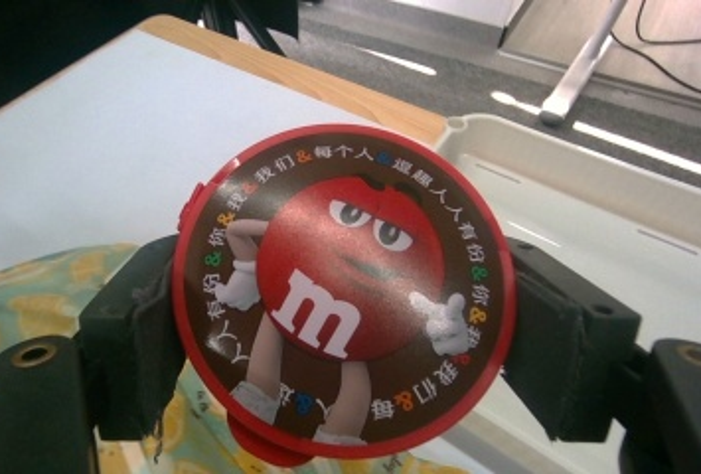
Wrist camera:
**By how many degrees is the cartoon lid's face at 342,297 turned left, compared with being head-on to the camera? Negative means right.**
-6

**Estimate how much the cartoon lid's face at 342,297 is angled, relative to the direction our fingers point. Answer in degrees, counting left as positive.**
1

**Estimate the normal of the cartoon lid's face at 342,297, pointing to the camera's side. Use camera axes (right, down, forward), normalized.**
x=0.11, y=-0.25, z=-0.96

